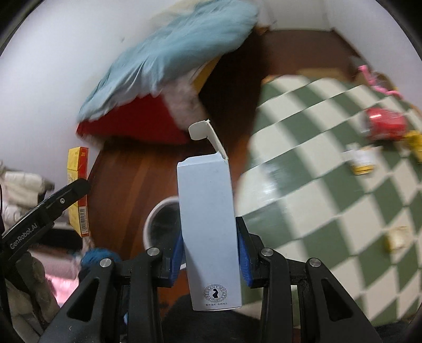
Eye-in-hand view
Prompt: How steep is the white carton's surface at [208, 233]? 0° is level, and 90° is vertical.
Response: 25 deg

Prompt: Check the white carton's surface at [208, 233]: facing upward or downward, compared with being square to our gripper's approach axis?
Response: up

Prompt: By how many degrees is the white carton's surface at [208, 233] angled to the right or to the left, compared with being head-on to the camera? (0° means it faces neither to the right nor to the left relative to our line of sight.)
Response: 4 deg left

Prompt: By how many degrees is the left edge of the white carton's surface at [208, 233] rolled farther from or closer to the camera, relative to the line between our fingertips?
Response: 4 deg farther

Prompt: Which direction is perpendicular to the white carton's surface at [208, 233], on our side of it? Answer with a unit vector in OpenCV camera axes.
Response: (-0.06, -0.25, -0.97)

